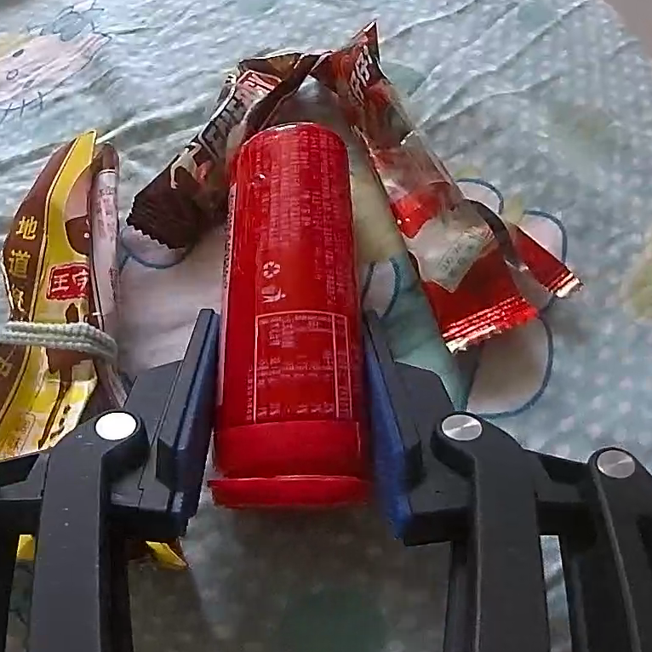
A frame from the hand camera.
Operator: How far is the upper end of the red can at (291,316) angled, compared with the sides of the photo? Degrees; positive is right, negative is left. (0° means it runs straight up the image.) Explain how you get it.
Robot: Ends: upper (291,123); lower (290,508)
Result: 0
